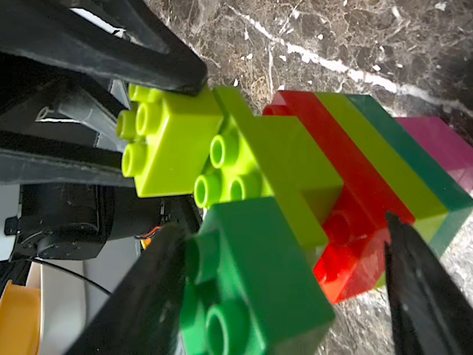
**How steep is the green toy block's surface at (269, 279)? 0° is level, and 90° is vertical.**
87 deg

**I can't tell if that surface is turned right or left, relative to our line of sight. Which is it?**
right

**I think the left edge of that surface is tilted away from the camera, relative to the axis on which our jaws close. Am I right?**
nope

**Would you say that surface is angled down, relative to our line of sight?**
nope

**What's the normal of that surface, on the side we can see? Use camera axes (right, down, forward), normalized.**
[0.29, -0.70, -0.65]

